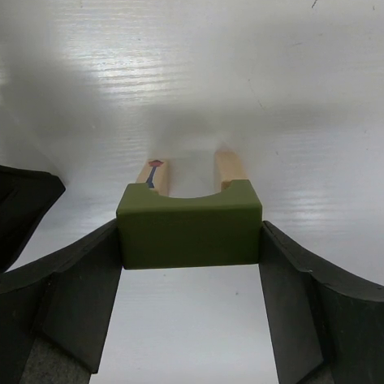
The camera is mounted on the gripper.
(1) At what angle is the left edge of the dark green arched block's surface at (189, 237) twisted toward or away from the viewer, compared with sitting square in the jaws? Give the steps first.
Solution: Normal (right, down, forward): x=0.01, y=0.34, z=-0.94
Line between the fingertips: x=1.00, y=0.00, z=-0.04
Result: 3 degrees toward
